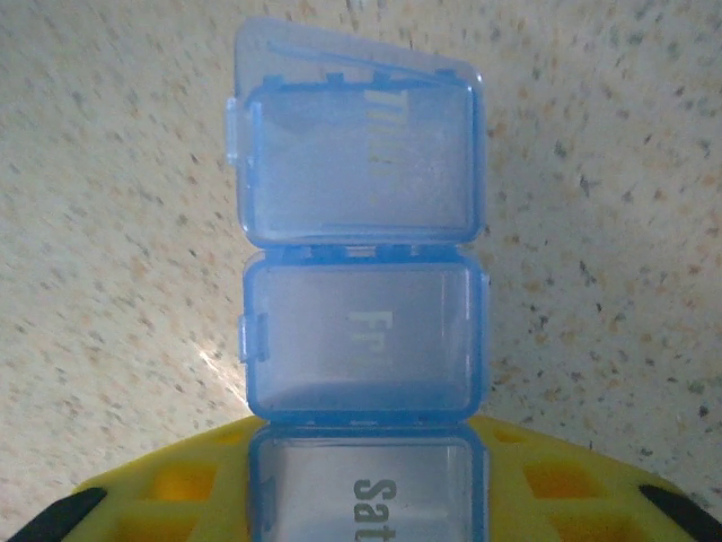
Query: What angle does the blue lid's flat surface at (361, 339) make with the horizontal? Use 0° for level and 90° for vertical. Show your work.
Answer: Normal (right, down, forward): x=-0.05, y=0.03, z=-1.00
Up: x=-0.28, y=-0.10, z=-0.95
Result: 15 degrees
